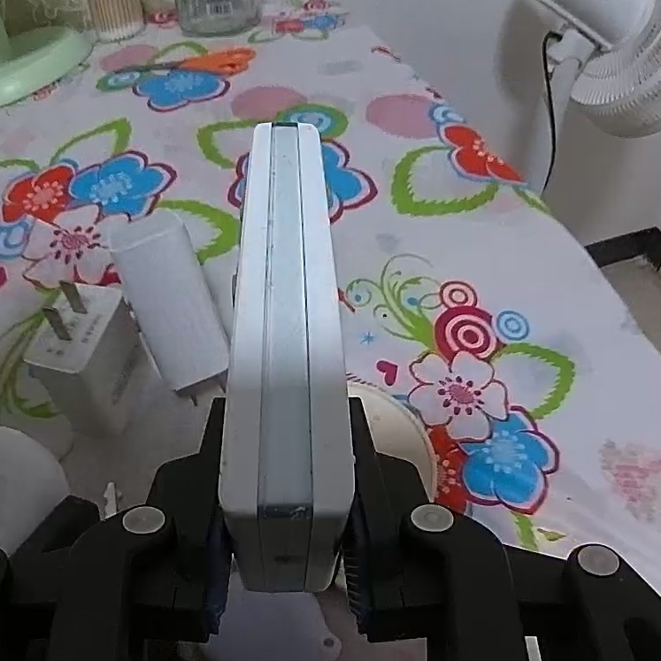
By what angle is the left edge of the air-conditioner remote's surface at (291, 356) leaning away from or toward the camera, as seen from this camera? 0°
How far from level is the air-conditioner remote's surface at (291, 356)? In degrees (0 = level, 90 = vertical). 5°
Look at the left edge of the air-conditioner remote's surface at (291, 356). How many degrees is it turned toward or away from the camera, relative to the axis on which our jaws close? 1° away
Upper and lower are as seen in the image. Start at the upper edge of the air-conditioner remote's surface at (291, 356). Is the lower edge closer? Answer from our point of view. yes
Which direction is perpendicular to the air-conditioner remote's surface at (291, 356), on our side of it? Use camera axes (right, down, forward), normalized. (0.05, -0.67, -0.74)
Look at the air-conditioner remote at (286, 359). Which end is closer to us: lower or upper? lower
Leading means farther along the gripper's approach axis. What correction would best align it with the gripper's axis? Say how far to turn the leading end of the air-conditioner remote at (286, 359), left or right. 0°
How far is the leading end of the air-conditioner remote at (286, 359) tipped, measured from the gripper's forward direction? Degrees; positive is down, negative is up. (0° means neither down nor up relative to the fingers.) -28
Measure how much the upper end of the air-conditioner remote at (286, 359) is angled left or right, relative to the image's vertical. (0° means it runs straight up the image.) 0°
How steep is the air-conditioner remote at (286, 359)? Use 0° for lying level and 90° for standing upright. 2°
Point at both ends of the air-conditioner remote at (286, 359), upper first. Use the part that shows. (287, 123) and (285, 593)
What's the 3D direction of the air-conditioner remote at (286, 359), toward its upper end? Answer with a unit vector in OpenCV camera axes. (-0.05, -0.75, 0.66)
